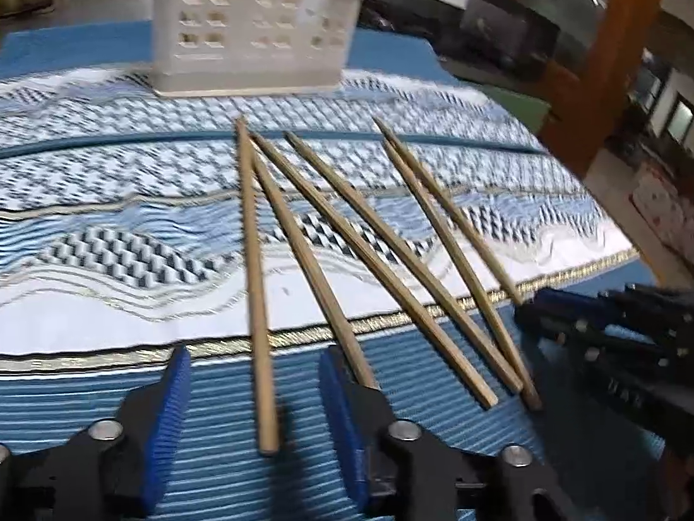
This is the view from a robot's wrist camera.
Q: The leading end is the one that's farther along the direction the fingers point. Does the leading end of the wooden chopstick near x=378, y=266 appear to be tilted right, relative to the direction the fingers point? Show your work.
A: Ends: upper x=252, y=133; lower x=492, y=406
Axis, lower to upper (right, down, forward): [-0.59, -0.68, 0.43]
Fingers: [-0.23, -0.27, 0.93]
Result: no
